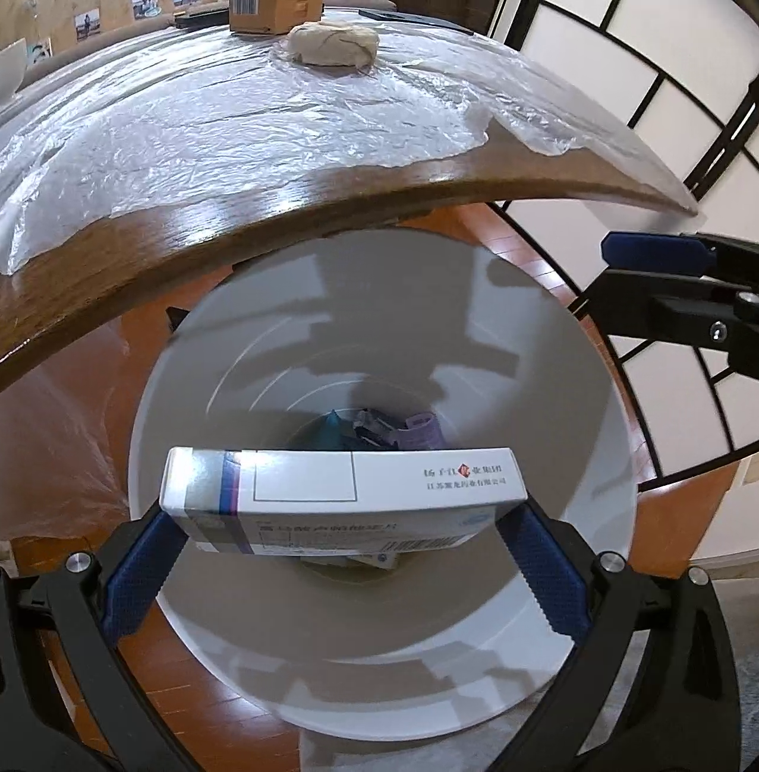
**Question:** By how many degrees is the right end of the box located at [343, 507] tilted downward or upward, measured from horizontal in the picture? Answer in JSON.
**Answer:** {"direction": "up", "degrees": 2}

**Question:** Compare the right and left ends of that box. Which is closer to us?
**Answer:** left

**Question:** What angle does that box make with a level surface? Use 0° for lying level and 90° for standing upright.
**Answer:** 1°

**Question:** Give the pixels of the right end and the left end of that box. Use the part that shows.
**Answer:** [526, 490] and [159, 503]

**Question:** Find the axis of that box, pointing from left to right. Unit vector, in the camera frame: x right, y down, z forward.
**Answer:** (0.98, 0.00, 0.22)

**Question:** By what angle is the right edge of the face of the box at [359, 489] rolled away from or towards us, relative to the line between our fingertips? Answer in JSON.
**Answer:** {"direction": "away", "degrees": 6}

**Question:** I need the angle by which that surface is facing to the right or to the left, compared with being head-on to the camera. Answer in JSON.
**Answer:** {"direction": "right", "degrees": 10}

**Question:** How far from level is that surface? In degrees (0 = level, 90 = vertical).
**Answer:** 15°

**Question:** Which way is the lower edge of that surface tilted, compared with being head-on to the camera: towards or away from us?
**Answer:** towards

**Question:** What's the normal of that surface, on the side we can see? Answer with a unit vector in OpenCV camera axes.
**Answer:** (0.21, -0.59, -0.78)

